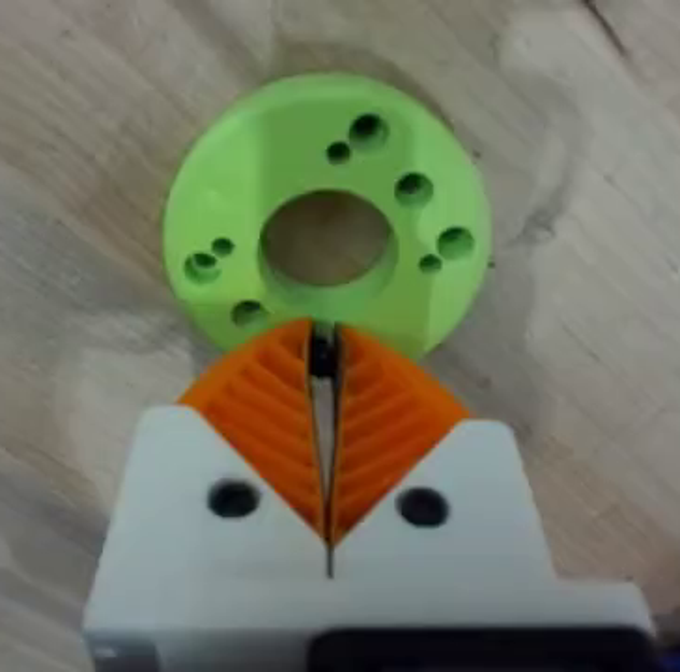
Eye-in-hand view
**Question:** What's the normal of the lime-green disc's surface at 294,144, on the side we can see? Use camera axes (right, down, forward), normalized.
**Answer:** (0.05, 0.52, -0.85)

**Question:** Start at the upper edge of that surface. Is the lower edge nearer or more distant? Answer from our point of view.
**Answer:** More distant

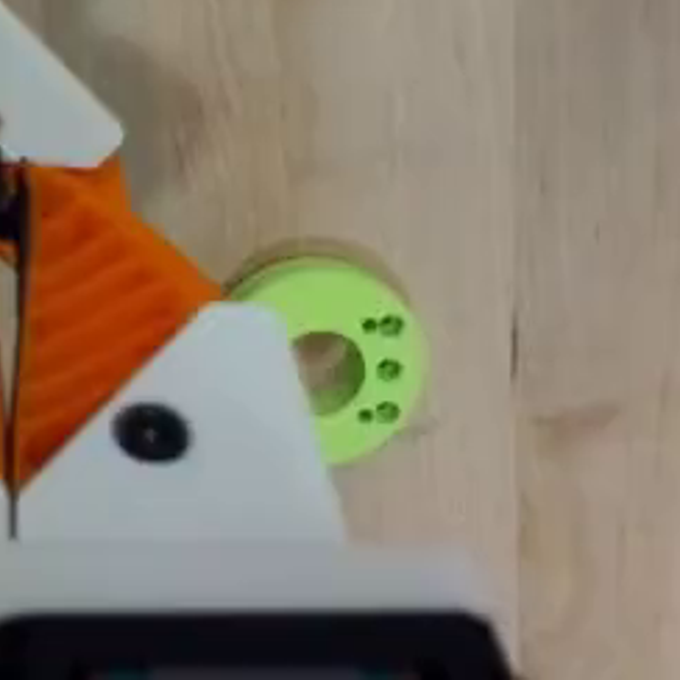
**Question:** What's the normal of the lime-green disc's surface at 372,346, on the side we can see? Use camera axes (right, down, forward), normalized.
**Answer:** (0.32, 0.39, -0.86)

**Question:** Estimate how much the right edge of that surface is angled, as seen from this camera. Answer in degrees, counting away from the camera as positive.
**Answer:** 22

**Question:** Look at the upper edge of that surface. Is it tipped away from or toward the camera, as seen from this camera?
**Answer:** Toward

